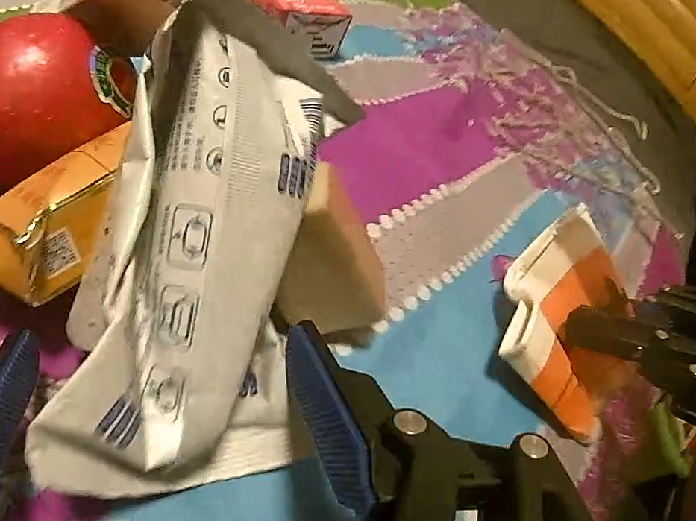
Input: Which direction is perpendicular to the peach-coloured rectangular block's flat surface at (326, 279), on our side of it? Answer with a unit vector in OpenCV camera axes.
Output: x=0.28, y=0.57, z=-0.77
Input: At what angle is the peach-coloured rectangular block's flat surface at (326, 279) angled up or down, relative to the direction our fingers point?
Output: 16 degrees down
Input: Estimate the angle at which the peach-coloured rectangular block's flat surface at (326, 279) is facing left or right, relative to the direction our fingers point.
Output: 3 degrees left
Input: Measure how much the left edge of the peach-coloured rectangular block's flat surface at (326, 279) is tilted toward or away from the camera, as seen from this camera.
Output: 17 degrees toward the camera
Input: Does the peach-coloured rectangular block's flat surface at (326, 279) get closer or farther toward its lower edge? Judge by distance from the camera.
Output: farther
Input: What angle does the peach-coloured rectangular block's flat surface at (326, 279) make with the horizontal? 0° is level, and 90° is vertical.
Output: 69 degrees
